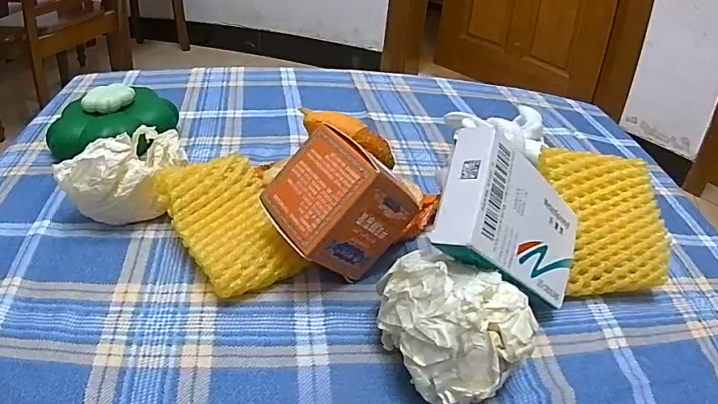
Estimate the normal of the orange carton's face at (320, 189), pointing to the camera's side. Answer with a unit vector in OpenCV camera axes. [-0.48, -0.35, -0.80]
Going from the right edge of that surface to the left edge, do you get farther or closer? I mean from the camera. farther
